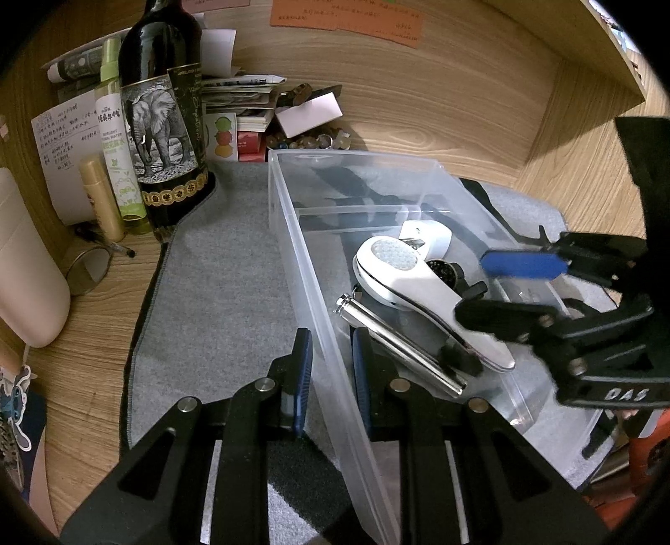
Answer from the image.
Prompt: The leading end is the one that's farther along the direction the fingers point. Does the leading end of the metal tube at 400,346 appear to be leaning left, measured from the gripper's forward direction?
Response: Yes

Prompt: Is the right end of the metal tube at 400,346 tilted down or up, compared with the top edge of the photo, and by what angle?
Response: 38 degrees down

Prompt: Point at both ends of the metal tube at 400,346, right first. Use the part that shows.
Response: 461,393 and 339,297

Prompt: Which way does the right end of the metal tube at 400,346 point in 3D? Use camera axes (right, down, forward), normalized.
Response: (0.75, 0.59, -0.29)

